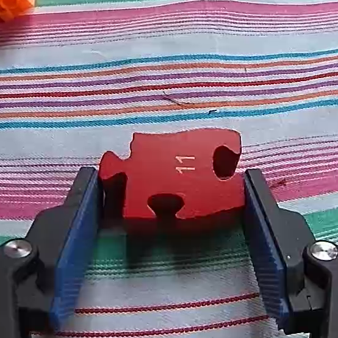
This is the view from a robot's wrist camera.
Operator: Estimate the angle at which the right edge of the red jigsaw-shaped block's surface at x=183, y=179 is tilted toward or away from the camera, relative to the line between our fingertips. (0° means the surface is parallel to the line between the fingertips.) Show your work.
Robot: Normal (right, down, forward): [0.02, -0.53, -0.85]
Line between the fingertips: [1.00, 0.00, 0.00]
Result: Away by 1 degree
